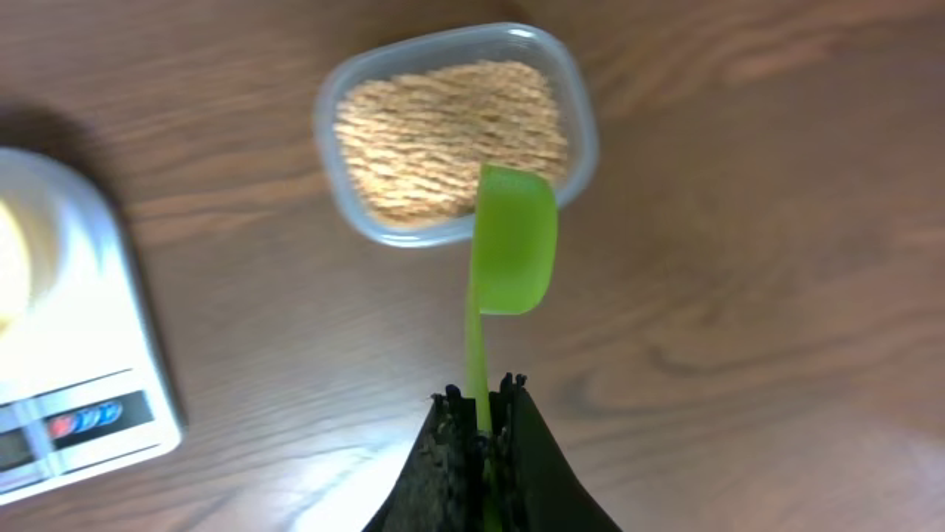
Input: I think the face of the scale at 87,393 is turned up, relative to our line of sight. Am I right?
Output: No
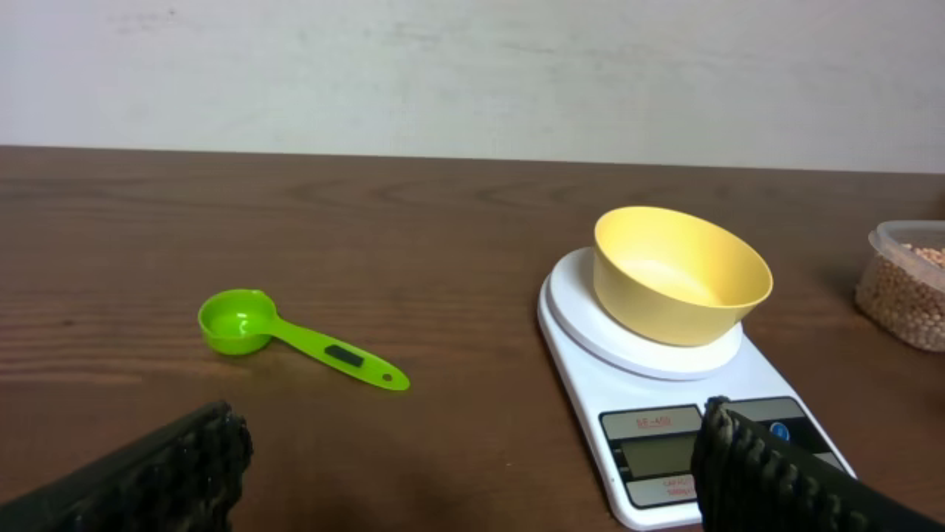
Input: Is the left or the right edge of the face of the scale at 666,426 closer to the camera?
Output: Left
